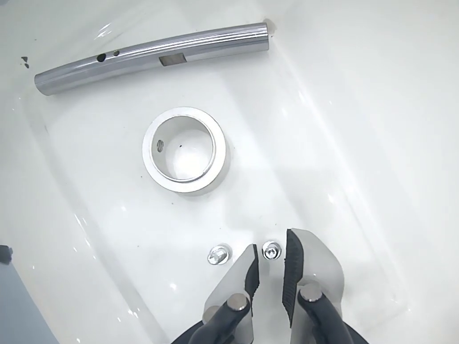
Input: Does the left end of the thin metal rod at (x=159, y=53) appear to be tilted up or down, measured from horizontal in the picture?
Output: Down.
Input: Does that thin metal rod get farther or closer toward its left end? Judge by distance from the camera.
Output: Farther.
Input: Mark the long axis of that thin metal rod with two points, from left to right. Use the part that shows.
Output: (x=36, y=87) and (x=268, y=34)
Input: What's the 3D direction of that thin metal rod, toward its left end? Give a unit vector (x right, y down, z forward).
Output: (-0.97, 0.20, 0.14)
